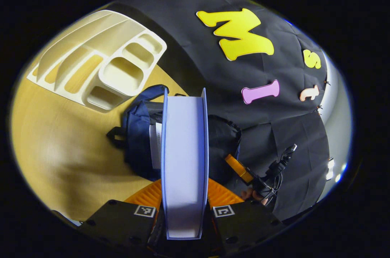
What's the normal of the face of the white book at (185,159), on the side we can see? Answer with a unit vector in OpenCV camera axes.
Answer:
(0.13, -0.22, -0.97)
